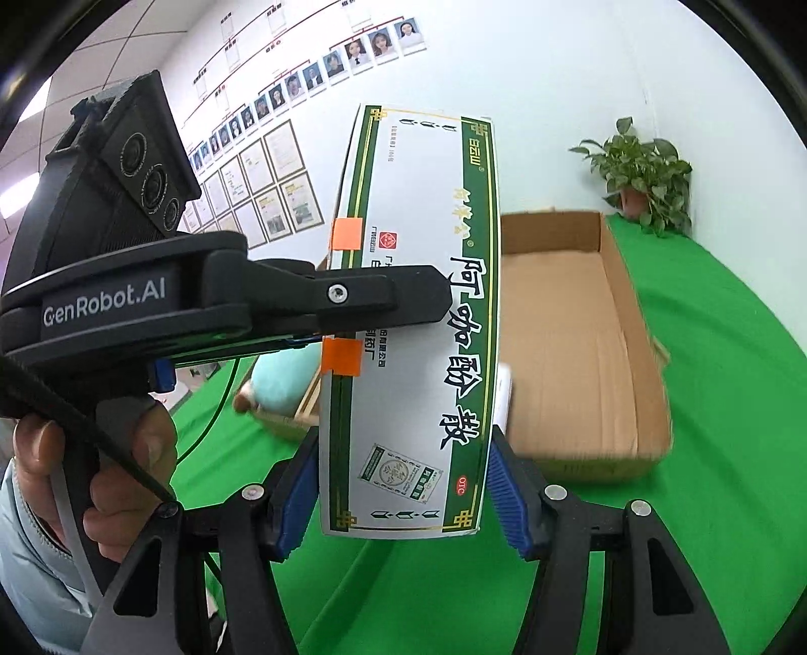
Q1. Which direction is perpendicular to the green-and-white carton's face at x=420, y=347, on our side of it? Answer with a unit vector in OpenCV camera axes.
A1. x=0.11, y=-0.07, z=-0.99

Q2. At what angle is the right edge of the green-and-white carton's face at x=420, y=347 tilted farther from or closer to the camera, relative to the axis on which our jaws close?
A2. 7 degrees farther

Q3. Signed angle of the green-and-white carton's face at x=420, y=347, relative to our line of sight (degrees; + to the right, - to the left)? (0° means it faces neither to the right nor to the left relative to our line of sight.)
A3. 10

